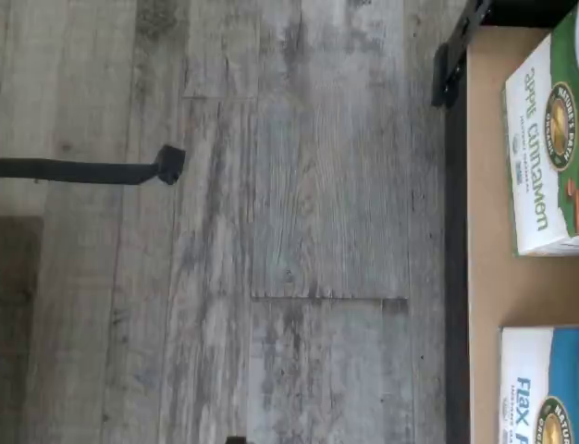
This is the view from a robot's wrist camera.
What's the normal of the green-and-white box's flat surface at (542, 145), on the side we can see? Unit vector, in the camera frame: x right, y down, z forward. [-1.00, 0.01, 0.00]
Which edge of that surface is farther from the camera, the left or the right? left
